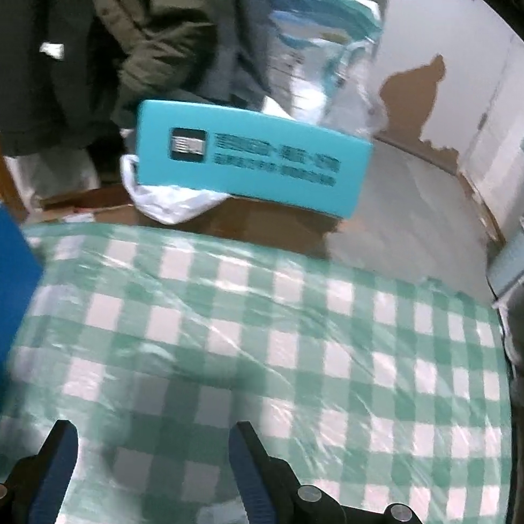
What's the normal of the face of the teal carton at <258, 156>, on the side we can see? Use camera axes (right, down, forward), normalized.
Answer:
(0.09, 0.53, -0.84)
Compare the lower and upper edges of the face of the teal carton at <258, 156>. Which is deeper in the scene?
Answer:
the lower edge
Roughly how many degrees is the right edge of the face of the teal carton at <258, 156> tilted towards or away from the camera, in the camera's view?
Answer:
6° away from the camera
